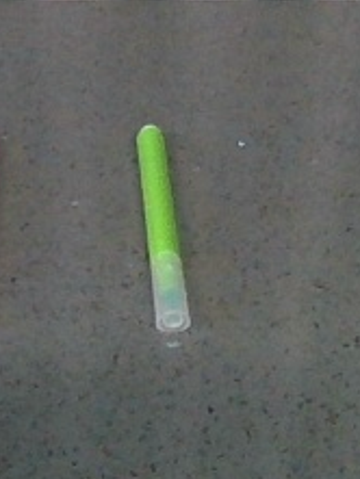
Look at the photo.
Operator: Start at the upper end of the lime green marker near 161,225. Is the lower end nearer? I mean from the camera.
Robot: Yes
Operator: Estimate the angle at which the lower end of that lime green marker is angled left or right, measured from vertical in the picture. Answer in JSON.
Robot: {"direction": "right", "degrees": 7}
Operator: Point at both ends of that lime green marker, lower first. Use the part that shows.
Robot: 173,331 and 148,126
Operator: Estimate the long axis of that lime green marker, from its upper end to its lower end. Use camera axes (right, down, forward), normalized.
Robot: (0.10, 0.73, -0.67)
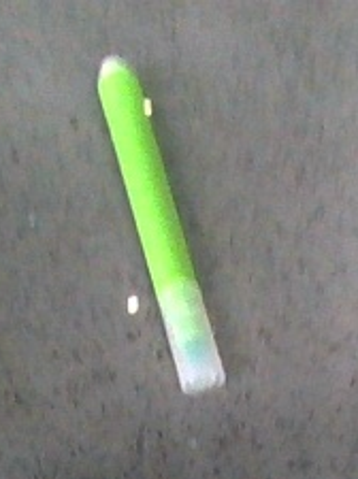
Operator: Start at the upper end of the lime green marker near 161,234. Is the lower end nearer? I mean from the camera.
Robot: Yes
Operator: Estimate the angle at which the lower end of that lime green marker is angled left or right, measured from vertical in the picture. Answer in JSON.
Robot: {"direction": "right", "degrees": 17}
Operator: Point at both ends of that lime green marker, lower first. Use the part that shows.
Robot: 208,390 and 107,57
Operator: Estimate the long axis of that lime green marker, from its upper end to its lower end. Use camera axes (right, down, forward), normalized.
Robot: (0.24, 0.80, -0.55)
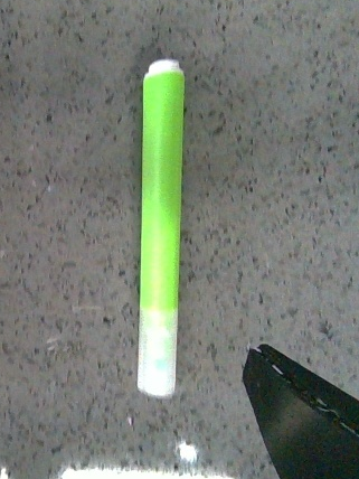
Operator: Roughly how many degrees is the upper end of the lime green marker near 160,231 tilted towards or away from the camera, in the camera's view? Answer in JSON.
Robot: {"direction": "none", "degrees": 0}
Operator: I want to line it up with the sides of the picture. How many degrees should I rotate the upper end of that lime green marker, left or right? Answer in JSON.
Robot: {"turn": "left", "degrees": 1}
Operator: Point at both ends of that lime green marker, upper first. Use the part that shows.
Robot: 163,59 and 157,396
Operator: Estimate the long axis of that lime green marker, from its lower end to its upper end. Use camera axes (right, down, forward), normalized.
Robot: (0.01, -1.00, -0.02)
